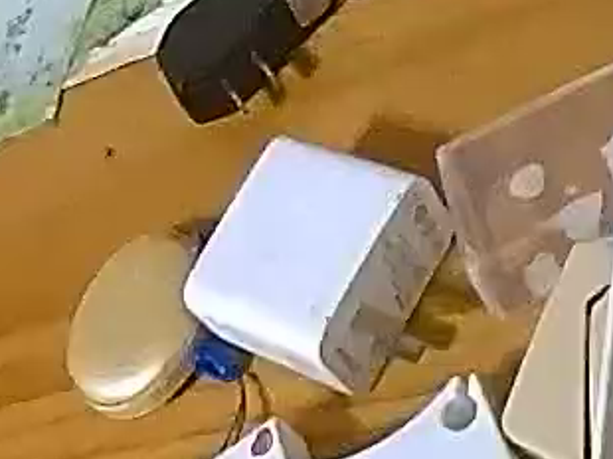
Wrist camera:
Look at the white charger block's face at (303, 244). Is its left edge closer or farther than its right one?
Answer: farther
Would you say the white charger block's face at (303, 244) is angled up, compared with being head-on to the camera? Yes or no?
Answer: yes
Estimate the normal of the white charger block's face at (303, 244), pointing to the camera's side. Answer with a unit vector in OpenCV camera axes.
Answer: (-0.49, -0.48, -0.72)
